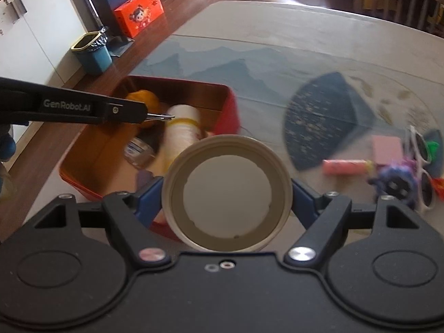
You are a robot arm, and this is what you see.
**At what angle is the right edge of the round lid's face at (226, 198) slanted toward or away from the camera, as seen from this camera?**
Toward by 3 deg

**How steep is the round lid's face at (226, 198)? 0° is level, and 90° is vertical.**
17 deg

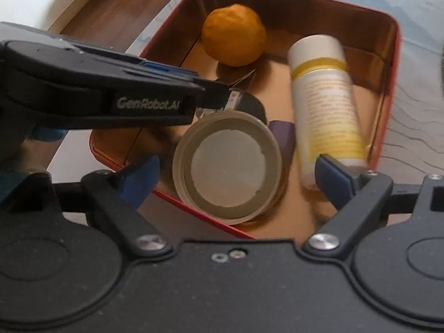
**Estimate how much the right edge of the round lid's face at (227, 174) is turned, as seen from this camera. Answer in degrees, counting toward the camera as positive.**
15

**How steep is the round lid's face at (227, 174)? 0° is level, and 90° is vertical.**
10 deg

